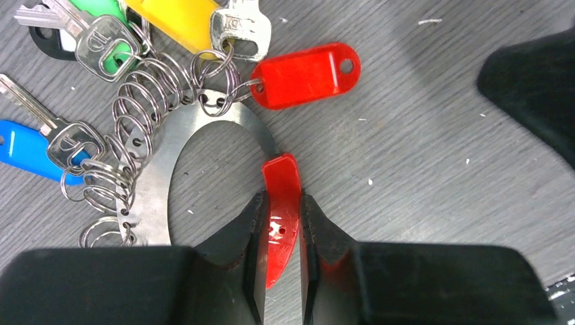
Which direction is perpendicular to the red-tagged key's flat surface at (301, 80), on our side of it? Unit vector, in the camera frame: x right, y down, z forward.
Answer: x=-0.01, y=0.34, z=-0.94
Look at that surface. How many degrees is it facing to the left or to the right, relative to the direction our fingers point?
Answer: 1 degree left
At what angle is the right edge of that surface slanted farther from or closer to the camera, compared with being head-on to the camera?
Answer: 2 degrees farther
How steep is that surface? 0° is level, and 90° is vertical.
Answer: 2 degrees
